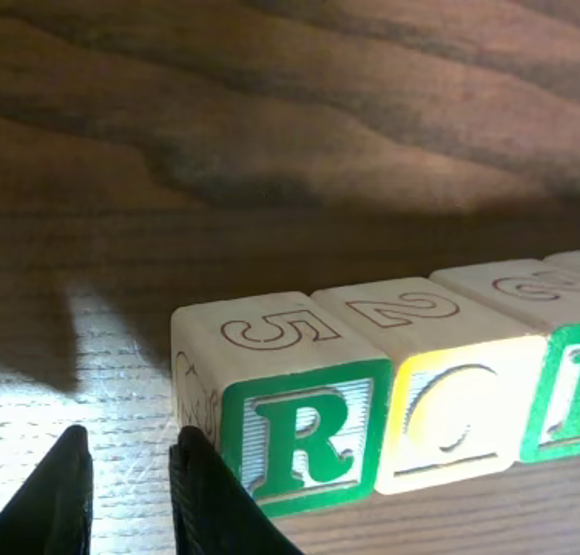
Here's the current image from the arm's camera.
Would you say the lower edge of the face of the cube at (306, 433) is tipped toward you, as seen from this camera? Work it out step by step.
Normal (right, down, forward): (0.46, 0.27, -0.85)
Result: no

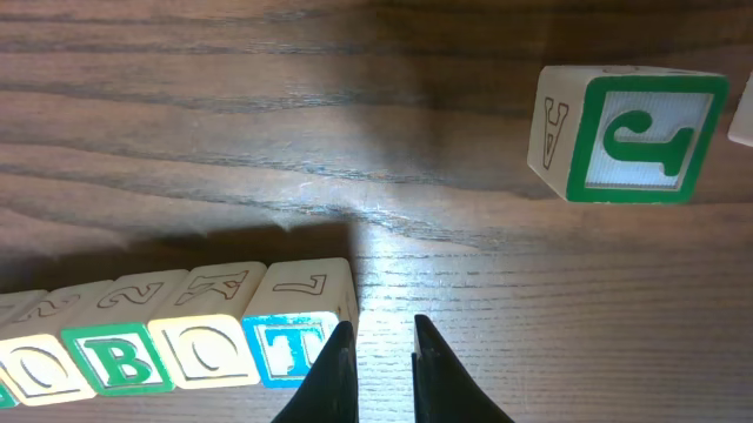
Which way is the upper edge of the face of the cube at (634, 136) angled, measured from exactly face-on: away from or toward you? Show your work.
Normal (right, down, forward): (-0.06, 0.39, -0.92)
Result: toward

